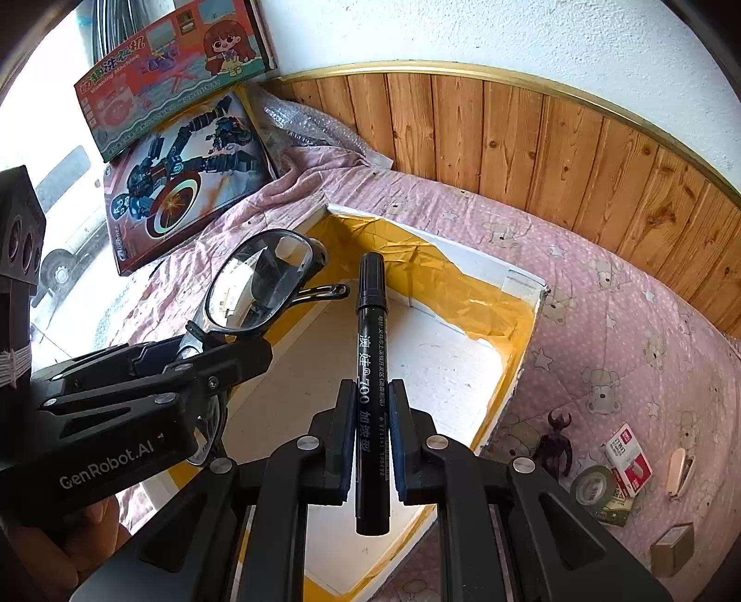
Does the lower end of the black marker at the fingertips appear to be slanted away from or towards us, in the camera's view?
towards
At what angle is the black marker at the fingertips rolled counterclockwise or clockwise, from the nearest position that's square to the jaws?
CCW by 1 degree
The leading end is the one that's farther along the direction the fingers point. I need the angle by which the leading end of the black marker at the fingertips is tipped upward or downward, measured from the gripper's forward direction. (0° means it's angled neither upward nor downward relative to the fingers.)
up by 46 degrees
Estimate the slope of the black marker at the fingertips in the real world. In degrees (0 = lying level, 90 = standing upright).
5 degrees
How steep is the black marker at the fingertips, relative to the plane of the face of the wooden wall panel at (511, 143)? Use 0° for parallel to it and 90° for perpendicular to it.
52 degrees
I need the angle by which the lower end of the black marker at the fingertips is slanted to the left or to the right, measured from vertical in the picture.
right by 1 degree
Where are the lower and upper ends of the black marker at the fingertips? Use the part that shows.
(374, 536) and (370, 252)
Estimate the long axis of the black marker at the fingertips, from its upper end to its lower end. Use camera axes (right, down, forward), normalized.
x=0.01, y=0.85, z=-0.52
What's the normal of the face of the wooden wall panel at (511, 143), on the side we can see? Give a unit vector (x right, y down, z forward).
x=-0.61, y=0.67, z=-0.42
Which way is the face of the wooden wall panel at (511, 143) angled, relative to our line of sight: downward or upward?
down
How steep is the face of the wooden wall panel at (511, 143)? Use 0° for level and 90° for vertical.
89 degrees
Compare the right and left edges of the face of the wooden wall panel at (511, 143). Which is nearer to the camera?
right
